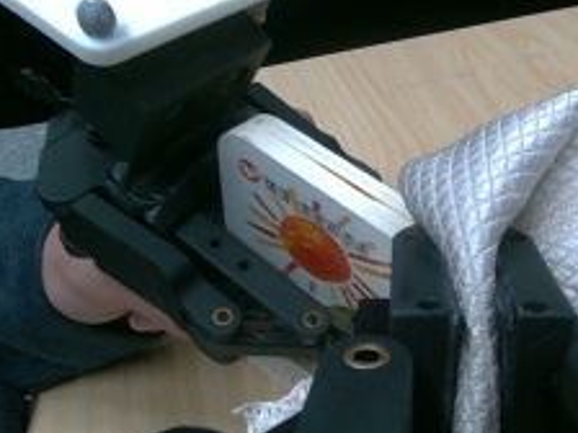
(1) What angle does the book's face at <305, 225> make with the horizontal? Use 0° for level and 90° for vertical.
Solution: 85°
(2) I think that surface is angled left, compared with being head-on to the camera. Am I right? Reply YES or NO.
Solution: YES
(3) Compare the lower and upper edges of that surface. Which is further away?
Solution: The lower edge
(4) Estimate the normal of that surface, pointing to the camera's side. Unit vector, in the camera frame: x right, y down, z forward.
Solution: [-0.62, 0.53, -0.58]
